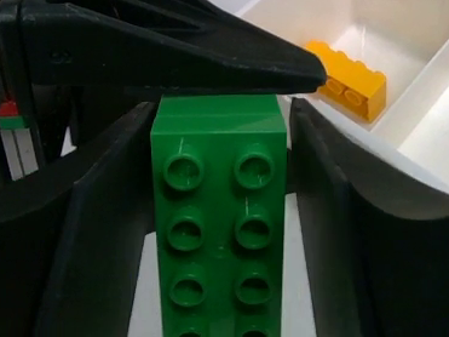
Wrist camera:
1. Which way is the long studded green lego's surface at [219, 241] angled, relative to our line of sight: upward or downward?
Downward
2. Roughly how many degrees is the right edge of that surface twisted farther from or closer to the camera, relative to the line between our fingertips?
Farther from the camera by 1°
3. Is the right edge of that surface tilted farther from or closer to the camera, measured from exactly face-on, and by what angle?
Closer to the camera by 2°
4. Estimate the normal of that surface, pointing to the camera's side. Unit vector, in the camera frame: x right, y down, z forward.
[-0.02, 0.43, -0.90]
